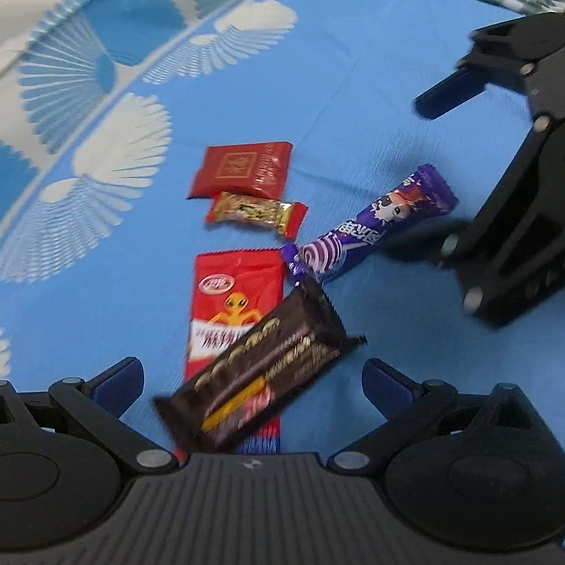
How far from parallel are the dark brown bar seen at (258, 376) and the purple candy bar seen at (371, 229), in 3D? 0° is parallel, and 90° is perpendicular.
23 deg
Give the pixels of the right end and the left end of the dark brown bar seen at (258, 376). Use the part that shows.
(338, 305) and (174, 443)
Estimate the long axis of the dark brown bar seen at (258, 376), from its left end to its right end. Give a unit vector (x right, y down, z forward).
x=0.74, y=-0.64, z=0.21
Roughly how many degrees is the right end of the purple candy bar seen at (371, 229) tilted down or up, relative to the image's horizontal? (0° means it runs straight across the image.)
up by 35 deg
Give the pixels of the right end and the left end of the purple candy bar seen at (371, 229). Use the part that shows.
(444, 178) and (297, 280)
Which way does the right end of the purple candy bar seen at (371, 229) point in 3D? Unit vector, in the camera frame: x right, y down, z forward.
x=0.82, y=-0.55, z=-0.18
